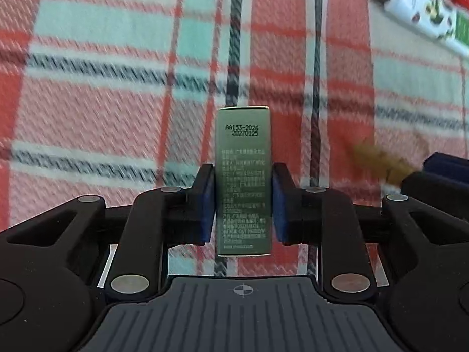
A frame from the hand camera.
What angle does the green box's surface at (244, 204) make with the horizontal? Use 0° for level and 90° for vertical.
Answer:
16°
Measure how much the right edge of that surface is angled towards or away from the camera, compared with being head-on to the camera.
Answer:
towards by 2°
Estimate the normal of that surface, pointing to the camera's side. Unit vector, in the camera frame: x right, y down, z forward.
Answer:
[-0.07, 0.05, -1.00]
